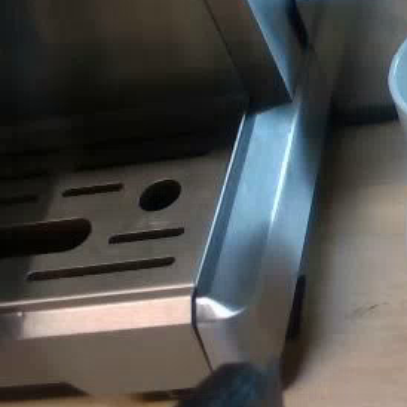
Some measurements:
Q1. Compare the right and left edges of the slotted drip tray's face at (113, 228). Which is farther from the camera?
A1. Left.

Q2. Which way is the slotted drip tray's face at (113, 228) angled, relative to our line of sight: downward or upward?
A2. Up.

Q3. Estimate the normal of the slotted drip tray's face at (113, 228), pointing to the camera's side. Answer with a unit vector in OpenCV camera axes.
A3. [-0.38, -0.68, -0.63]

